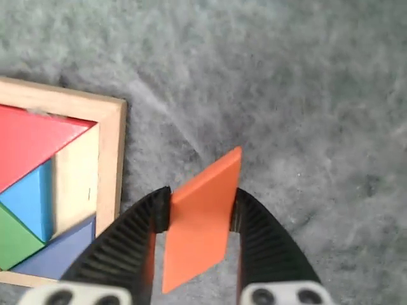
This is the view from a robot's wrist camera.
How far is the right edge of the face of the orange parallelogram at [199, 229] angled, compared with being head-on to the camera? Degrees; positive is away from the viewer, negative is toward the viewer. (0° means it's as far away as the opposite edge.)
7
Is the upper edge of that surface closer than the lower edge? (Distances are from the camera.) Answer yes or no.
yes
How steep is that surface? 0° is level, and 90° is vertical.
11°
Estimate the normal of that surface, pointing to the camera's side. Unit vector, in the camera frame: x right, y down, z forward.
x=0.10, y=0.49, z=-0.86
